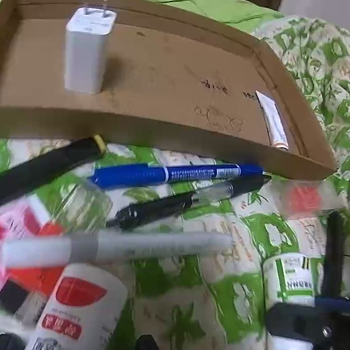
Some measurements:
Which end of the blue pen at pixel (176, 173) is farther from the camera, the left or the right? Right
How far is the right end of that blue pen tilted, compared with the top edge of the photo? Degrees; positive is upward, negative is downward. 3
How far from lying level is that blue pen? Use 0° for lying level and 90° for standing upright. 0°
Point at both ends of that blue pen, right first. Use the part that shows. (263, 171) and (88, 181)
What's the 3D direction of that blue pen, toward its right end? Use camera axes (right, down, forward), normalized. x=0.85, y=-0.08, z=0.52
